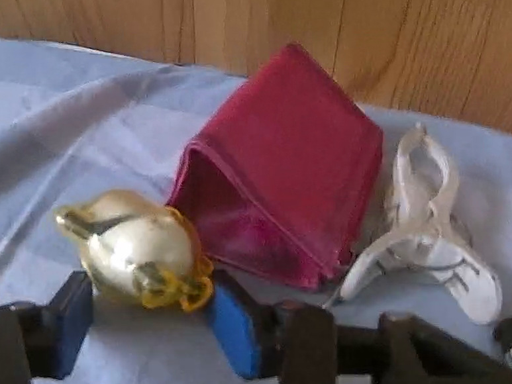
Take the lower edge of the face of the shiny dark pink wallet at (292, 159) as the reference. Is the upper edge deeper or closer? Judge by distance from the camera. deeper
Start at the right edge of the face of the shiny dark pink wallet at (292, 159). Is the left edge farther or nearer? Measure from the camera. nearer
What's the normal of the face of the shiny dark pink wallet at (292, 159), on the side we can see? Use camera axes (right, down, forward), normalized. [0.58, -0.45, -0.68]
